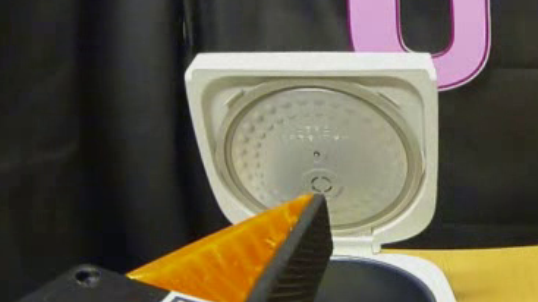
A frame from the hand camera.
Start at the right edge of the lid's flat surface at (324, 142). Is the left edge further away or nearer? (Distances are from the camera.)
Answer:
further away
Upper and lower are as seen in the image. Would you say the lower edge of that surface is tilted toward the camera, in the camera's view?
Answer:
no
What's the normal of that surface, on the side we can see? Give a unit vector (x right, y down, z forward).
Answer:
(-0.29, 0.51, -0.81)
